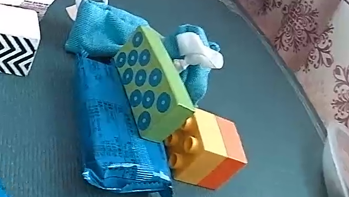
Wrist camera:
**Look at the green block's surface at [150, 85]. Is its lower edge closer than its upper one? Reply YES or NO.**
YES

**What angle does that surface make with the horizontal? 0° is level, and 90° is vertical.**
79 degrees

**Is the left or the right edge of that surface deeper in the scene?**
left

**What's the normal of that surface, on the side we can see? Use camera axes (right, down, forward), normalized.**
x=-0.64, y=-0.26, z=-0.73

